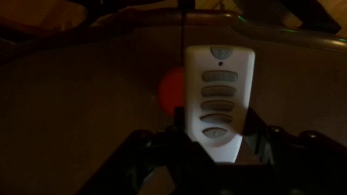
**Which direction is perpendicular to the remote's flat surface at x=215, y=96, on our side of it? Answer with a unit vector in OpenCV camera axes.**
[-0.02, 0.38, -0.92]

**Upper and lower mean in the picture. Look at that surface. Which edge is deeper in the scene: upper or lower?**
Lower

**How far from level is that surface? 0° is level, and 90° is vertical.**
9°

